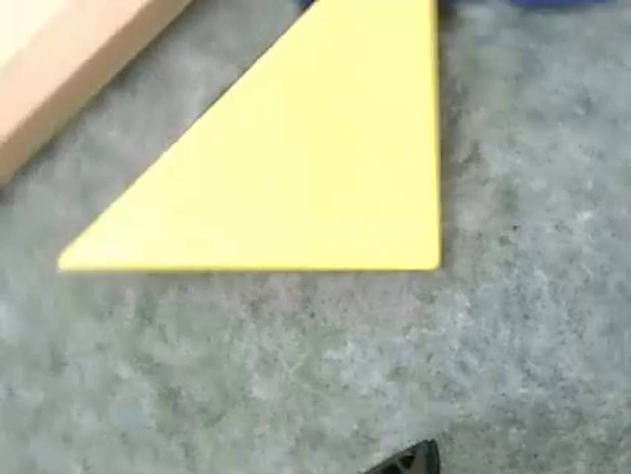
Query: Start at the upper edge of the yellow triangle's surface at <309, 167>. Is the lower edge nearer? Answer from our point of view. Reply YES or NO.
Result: YES
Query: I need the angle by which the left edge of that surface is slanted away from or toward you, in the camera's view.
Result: away by 4 deg
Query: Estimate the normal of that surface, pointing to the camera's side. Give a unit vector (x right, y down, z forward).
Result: [-0.07, -0.28, -0.96]
